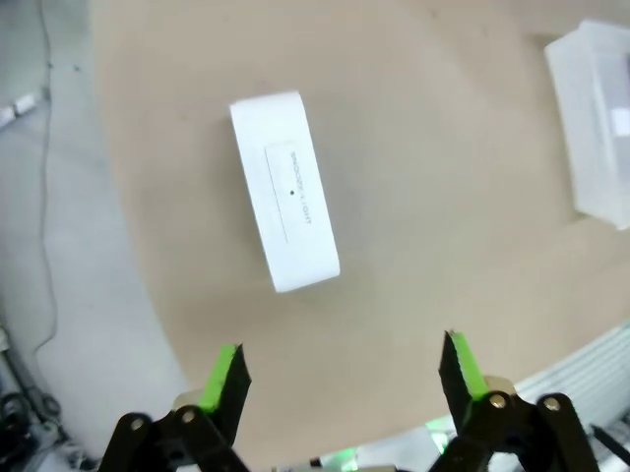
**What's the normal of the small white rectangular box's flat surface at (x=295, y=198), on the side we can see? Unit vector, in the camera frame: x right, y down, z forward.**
[0.10, 0.15, -0.98]

